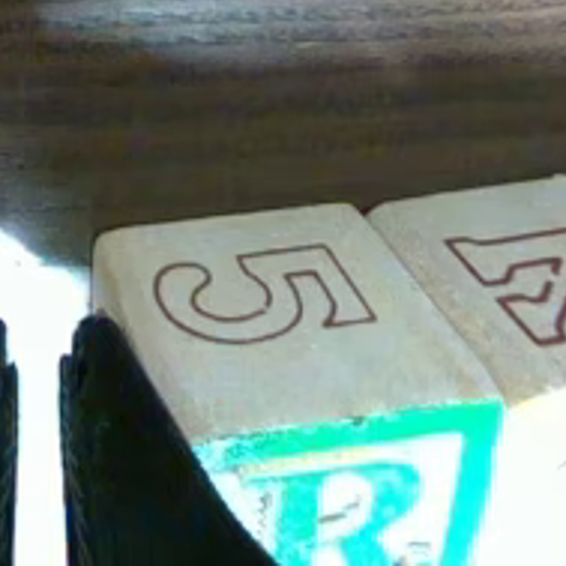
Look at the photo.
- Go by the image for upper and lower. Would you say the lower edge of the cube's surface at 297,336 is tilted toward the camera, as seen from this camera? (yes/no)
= Yes.
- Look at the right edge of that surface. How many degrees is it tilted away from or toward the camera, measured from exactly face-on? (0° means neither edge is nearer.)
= 10 degrees away.
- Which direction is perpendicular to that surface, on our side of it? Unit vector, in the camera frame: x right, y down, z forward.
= [0.10, -0.77, -0.63]
